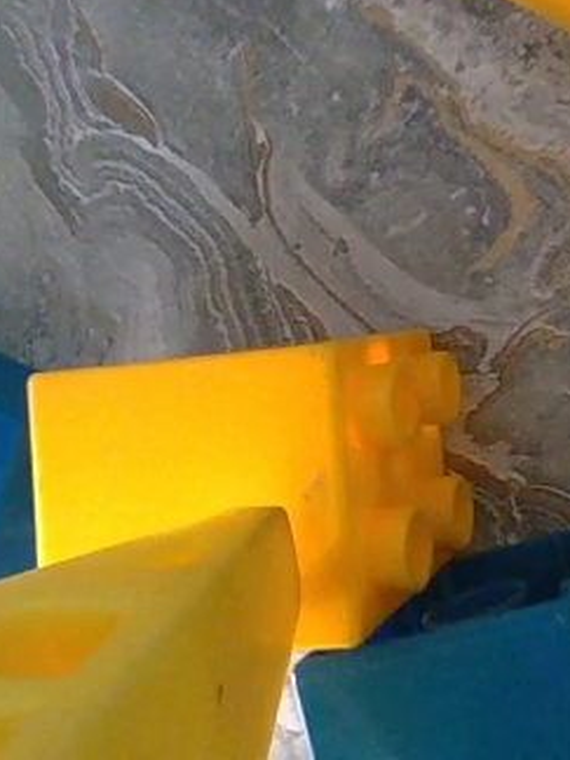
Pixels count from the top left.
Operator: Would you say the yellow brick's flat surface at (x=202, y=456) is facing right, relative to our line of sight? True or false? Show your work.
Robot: Normal (right, down, forward): x=-0.46, y=0.10, z=-0.88
Result: false
